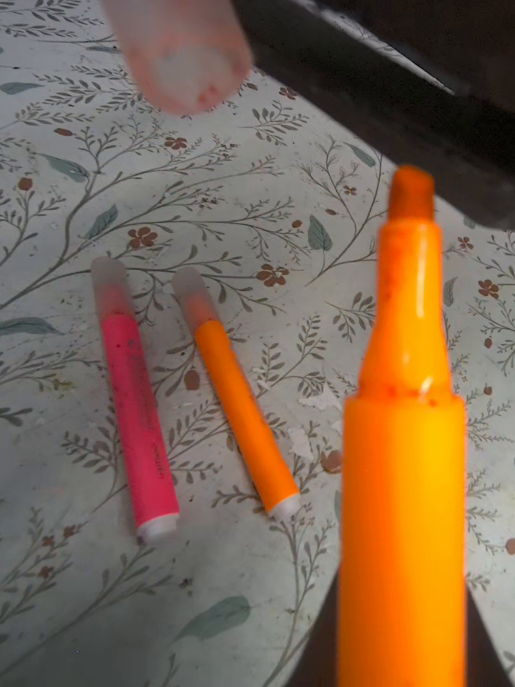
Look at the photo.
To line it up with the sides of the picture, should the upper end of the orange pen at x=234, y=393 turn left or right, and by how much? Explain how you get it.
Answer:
Ends: upper x=179, y=269; lower x=290, y=516
Result: turn it right by 24°
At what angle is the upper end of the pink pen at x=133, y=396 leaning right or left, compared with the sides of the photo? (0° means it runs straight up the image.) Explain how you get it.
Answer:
Ends: upper x=106, y=257; lower x=160, y=536
Result: left by 11°
